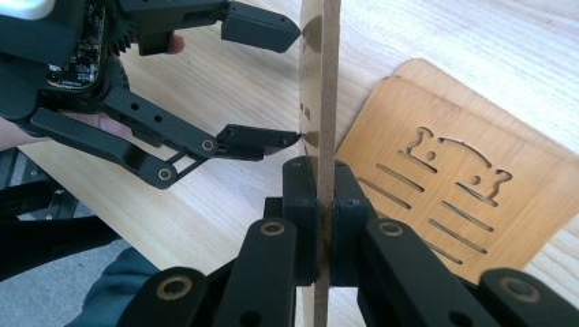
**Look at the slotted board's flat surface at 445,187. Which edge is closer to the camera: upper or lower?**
the upper edge

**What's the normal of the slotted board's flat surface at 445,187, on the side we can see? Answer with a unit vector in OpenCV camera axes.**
[-0.30, 0.16, -0.94]

